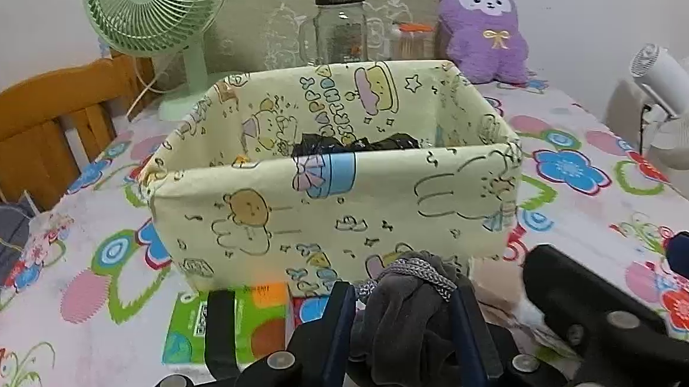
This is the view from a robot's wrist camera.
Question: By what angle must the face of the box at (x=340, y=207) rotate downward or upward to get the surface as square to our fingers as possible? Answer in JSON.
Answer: {"turn": "up", "degrees": 24}

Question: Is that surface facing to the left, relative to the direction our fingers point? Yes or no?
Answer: no

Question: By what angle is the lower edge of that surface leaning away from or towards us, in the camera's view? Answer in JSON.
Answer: {"direction": "away", "degrees": 40}

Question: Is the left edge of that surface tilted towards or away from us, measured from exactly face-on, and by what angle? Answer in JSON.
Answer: {"direction": "towards", "degrees": 2}

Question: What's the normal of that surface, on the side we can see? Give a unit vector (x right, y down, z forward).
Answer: (0.04, 0.61, -0.79)

